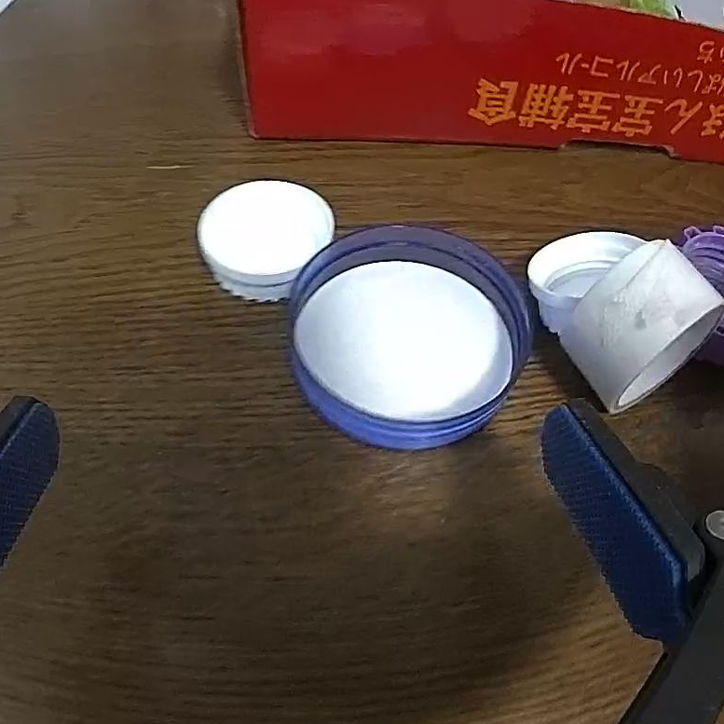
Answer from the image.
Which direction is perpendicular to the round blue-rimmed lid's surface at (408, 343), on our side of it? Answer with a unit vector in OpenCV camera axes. [0.08, -0.49, -0.87]
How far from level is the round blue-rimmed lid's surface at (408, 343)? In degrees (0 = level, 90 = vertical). 2 degrees
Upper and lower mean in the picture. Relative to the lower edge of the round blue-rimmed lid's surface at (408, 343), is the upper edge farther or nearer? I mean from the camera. Farther
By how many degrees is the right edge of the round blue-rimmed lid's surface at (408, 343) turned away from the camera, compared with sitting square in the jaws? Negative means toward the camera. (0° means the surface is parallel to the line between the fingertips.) -1
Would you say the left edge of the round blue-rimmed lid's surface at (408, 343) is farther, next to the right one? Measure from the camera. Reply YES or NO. NO
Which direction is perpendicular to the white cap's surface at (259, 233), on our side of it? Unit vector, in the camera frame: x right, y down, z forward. [0.09, -0.49, -0.87]
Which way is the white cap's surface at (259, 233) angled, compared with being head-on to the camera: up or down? Up
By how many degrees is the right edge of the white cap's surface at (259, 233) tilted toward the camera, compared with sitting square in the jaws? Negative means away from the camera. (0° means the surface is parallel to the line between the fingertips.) 1
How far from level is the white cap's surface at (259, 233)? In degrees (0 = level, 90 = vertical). 3 degrees
